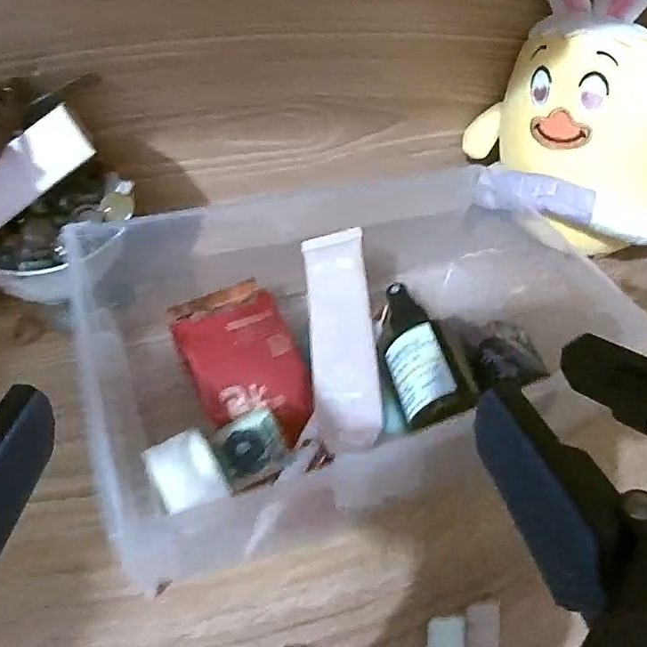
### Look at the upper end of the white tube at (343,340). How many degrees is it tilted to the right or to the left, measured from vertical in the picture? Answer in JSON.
{"direction": "left", "degrees": 5}

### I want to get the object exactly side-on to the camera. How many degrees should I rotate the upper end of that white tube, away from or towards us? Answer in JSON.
{"turn": "towards", "degrees": 25}

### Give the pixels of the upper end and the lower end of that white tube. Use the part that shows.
(332,230) and (352,450)

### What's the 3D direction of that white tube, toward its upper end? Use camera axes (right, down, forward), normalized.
[-0.07, -0.90, 0.44]

